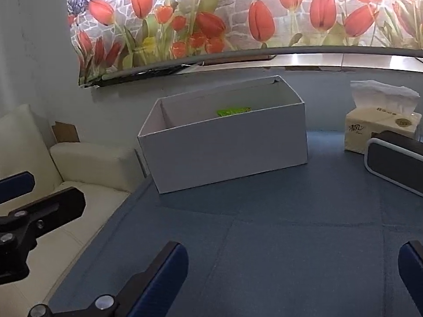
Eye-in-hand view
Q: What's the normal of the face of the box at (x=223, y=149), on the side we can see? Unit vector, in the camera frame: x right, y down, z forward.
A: (0.02, 0.50, -0.87)
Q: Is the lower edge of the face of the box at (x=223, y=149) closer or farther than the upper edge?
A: Farther
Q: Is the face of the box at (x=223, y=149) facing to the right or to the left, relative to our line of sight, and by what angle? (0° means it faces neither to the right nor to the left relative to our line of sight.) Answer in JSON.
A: {"direction": "right", "degrees": 4}
